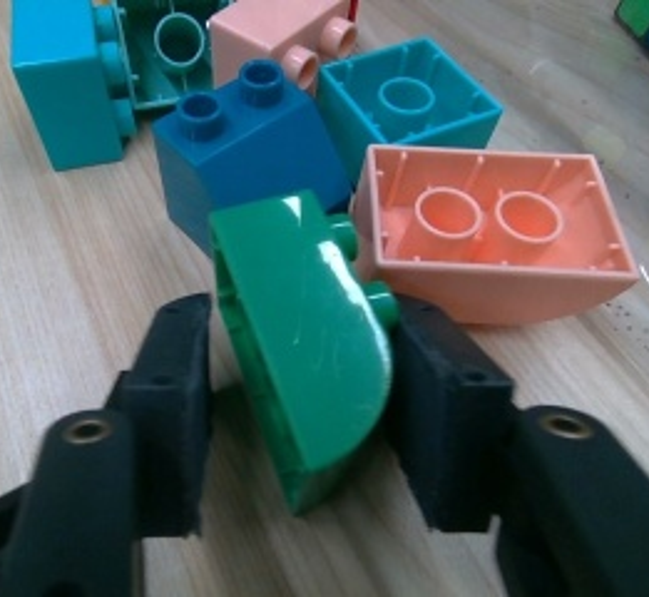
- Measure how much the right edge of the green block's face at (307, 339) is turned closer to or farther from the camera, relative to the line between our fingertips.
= 0 deg
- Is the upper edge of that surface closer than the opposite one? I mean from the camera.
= No
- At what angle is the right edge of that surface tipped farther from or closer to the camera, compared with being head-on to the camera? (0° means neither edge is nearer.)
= Farther by 6 deg
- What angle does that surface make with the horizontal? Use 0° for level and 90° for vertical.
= 3 deg
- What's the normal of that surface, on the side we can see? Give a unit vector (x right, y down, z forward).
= [0.12, -0.48, -0.87]
